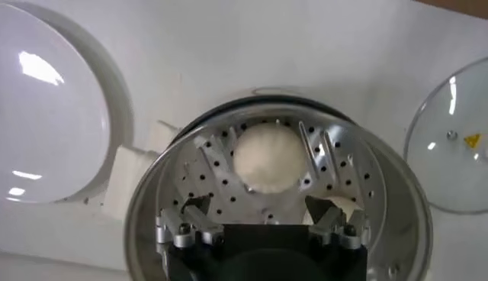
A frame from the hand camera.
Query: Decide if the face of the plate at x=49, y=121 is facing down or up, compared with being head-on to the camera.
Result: Down
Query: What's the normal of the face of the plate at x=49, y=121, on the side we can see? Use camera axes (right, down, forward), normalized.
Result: x=-0.05, y=0.30, z=-0.95
